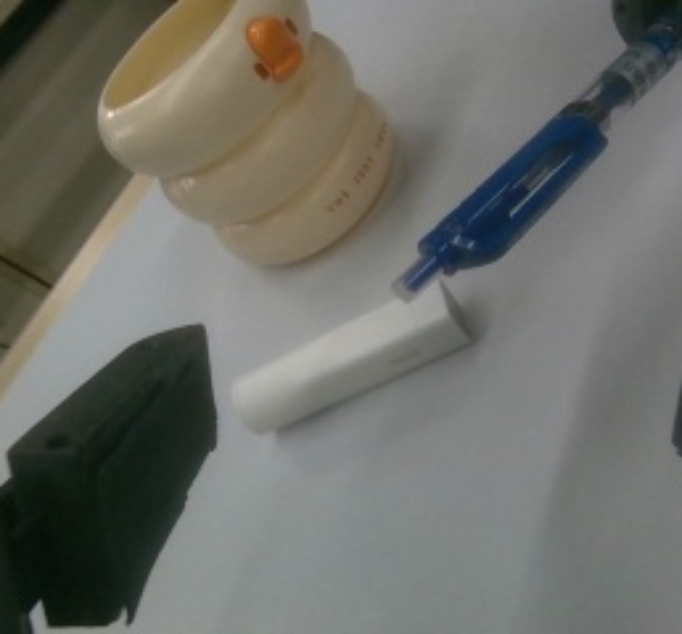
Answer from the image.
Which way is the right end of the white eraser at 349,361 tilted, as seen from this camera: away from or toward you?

toward

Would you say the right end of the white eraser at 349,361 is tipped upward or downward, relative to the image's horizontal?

up

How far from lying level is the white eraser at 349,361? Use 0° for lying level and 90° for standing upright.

2 deg

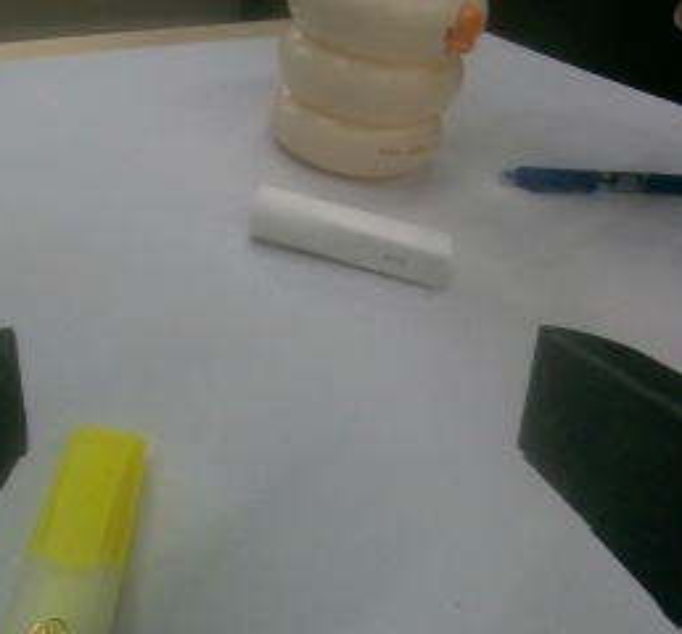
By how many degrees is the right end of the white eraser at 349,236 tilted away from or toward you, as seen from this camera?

away by 3 deg

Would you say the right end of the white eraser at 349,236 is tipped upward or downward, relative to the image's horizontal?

down

